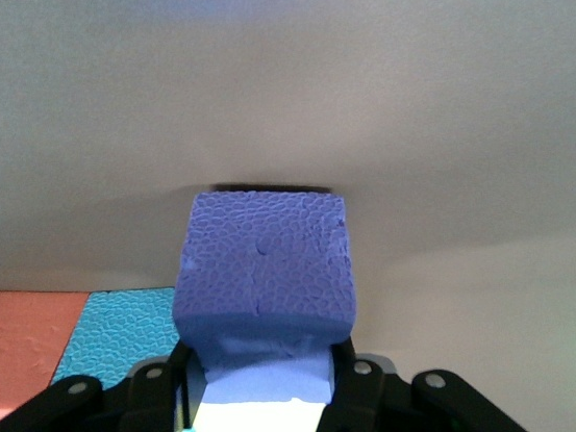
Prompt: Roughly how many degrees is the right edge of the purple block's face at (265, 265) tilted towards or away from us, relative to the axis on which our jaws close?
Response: Away from us by 2°

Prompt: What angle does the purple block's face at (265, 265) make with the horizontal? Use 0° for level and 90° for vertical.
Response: 86°

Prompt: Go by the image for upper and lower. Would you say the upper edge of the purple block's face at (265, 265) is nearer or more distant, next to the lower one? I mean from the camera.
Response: More distant

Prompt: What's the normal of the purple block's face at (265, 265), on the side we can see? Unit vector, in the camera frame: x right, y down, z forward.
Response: [0.02, -0.69, -0.72]

